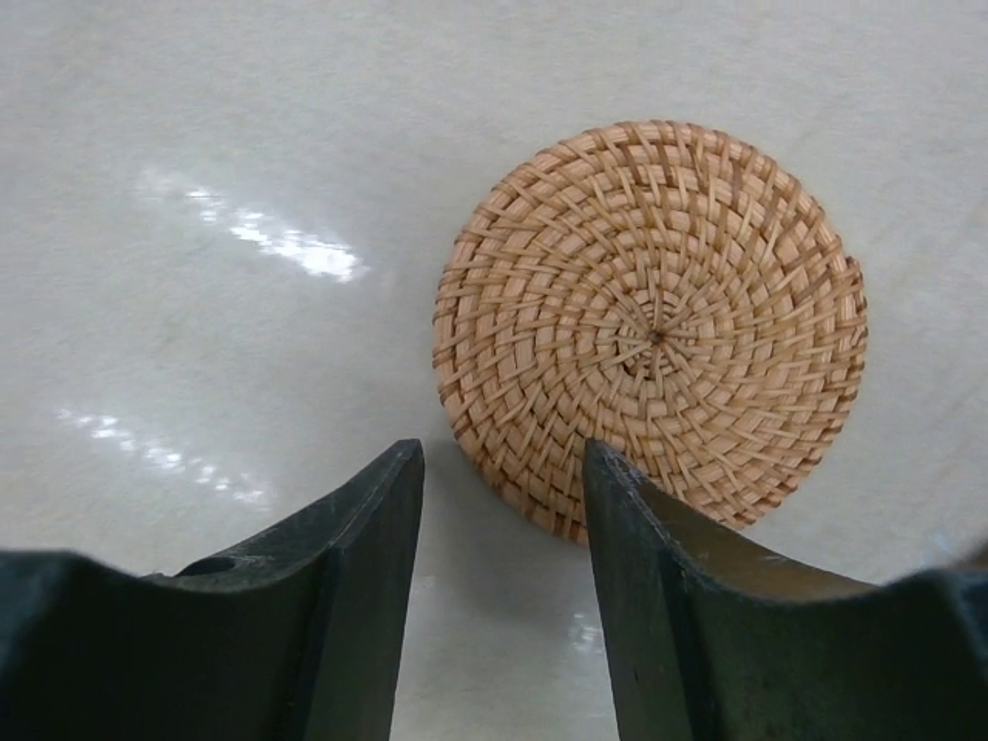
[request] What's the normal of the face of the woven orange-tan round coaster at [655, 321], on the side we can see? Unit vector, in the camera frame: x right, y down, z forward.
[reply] x=-0.04, y=0.02, z=-1.00
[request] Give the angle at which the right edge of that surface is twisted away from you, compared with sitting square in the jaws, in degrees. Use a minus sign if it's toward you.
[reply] -1
